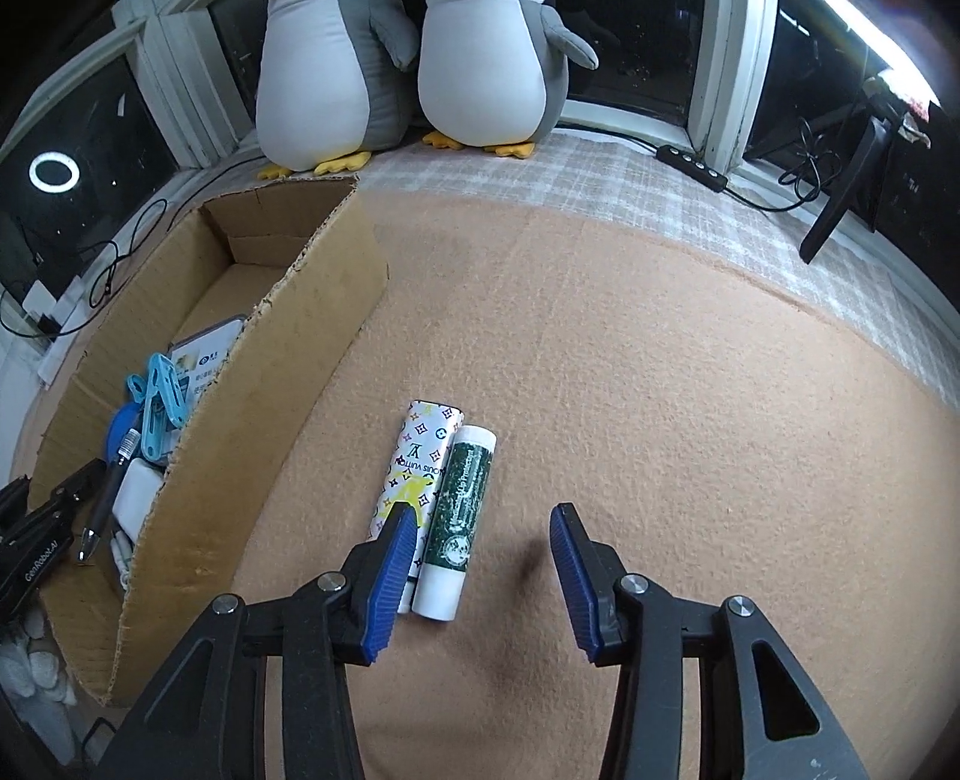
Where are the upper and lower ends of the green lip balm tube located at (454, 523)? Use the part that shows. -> (474, 426) and (433, 619)
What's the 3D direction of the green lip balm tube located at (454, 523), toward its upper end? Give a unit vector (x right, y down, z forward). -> (0.19, -0.87, 0.45)
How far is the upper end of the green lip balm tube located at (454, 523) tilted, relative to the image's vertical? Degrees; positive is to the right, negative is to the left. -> 12
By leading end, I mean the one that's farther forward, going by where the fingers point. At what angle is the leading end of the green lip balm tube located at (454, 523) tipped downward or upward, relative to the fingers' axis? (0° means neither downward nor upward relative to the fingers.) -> 52 degrees upward
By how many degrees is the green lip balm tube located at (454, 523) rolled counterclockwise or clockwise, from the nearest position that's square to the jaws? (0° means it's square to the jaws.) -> 14 degrees clockwise
